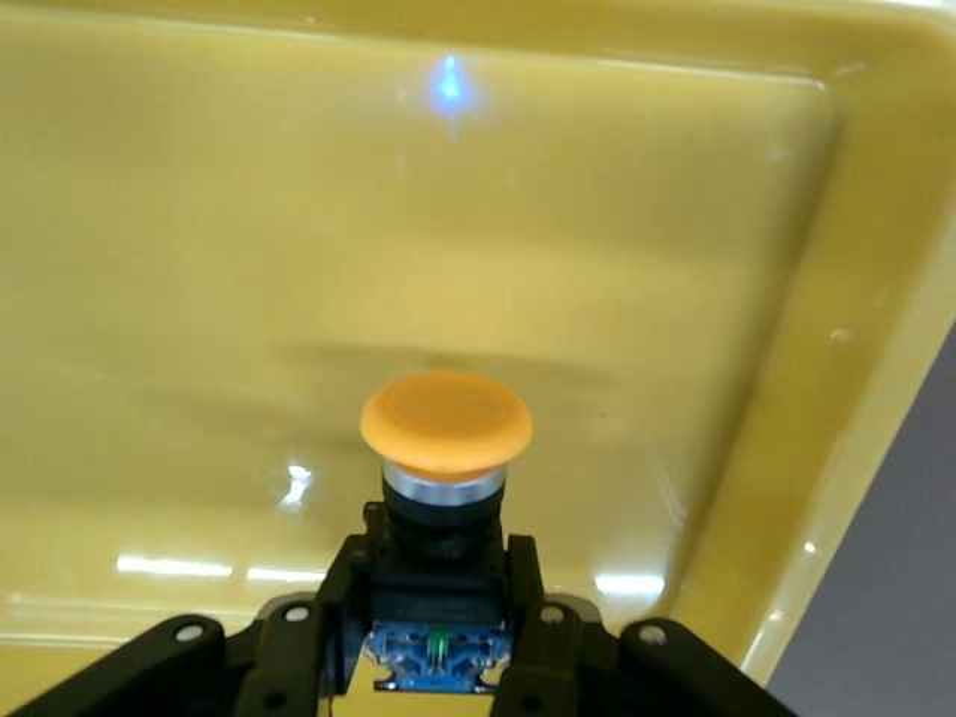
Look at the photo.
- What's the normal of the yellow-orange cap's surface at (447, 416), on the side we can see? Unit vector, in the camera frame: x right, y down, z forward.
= [0.03, -0.88, -0.47]
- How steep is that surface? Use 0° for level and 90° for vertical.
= 90°
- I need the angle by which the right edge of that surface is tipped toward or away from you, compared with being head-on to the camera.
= 1° away
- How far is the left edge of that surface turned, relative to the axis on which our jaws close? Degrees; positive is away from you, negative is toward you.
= -3
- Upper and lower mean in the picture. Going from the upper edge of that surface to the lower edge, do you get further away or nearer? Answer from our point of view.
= Nearer
